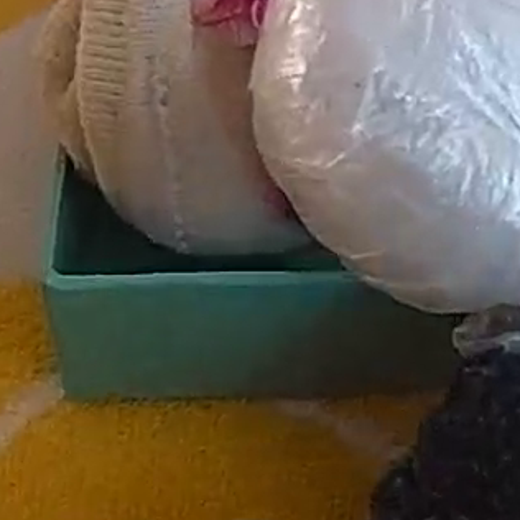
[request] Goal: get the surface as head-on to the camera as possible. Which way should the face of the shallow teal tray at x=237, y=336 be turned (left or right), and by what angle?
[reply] turn it left by 4°
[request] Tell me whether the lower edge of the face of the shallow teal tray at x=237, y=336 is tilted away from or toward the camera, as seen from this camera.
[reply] away from the camera
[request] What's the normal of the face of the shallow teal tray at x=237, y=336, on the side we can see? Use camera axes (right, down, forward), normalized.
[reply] (0.04, 0.77, -0.63)
